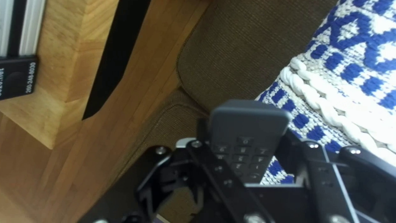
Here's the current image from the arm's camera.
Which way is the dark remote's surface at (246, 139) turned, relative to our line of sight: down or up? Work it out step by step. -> Normal (right, down, forward): (-0.01, 0.54, -0.84)
Result: down
